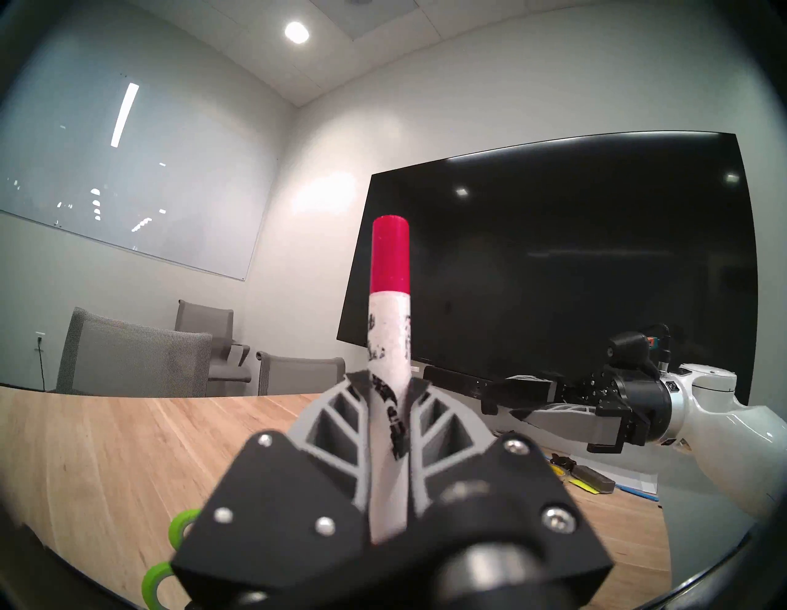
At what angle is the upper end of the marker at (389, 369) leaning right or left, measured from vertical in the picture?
1 deg right
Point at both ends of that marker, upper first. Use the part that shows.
(391, 215) and (388, 543)
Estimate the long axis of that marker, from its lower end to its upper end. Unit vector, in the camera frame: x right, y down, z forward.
(0.01, -0.97, 0.25)
